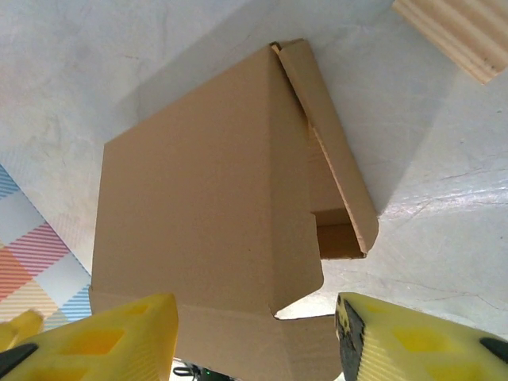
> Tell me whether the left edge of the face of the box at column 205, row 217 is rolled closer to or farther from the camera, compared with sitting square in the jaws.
farther
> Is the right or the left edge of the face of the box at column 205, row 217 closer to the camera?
right
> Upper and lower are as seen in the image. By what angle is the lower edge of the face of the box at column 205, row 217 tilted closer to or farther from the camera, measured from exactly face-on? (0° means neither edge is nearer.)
7 degrees closer
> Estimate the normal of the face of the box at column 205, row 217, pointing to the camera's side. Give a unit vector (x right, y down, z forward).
x=-0.67, y=-0.14, z=-0.73
